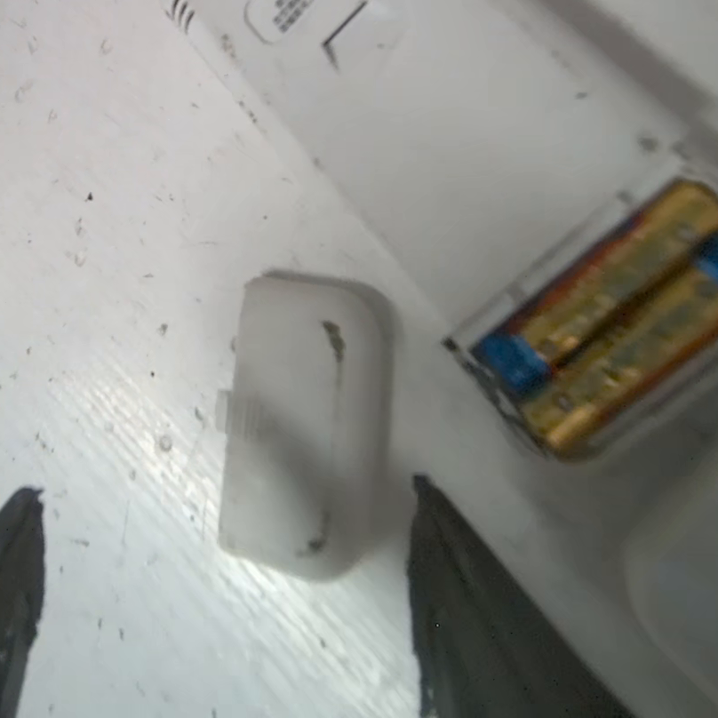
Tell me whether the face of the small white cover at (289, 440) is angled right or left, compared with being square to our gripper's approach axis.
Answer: Left
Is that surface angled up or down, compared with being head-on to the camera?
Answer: Down
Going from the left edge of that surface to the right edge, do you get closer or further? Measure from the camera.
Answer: Closer
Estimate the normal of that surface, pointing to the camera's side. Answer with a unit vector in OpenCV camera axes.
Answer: x=-0.17, y=0.11, z=-0.98
